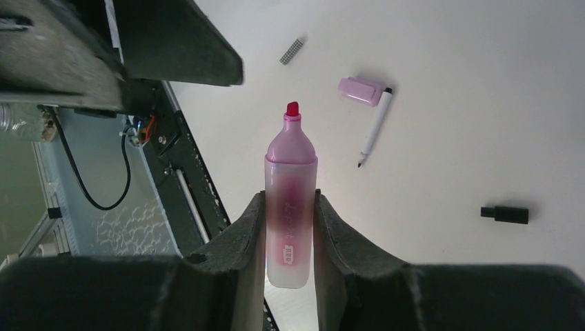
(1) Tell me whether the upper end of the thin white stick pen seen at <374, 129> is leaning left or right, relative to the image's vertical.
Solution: Right.
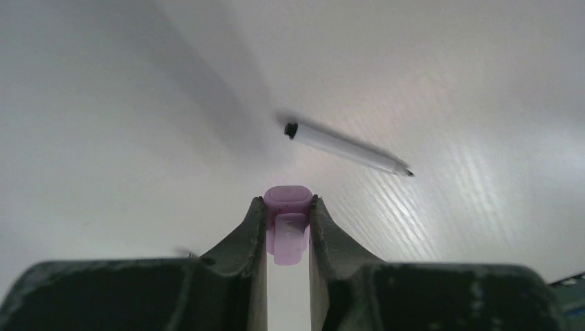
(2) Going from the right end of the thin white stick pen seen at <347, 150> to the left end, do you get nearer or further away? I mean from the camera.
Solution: Nearer.
